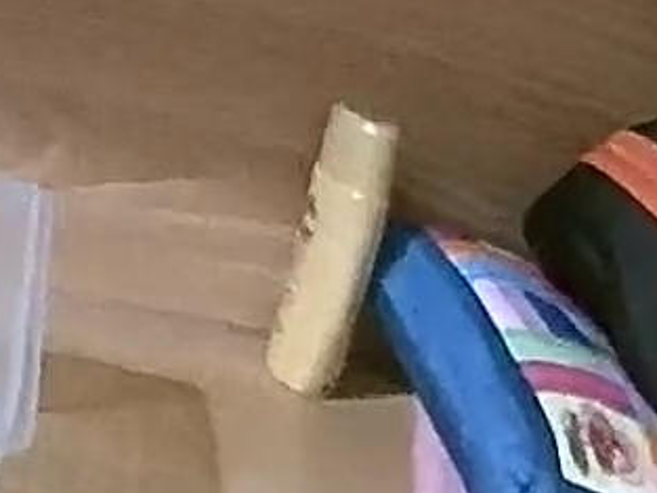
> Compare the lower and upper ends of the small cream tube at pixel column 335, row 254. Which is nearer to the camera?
The upper end.
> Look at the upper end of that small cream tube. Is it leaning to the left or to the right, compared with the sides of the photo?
To the right.
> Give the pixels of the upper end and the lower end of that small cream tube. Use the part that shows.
column 366, row 109 and column 298, row 397
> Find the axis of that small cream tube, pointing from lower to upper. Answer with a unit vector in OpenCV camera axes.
[0.25, -0.93, -0.28]
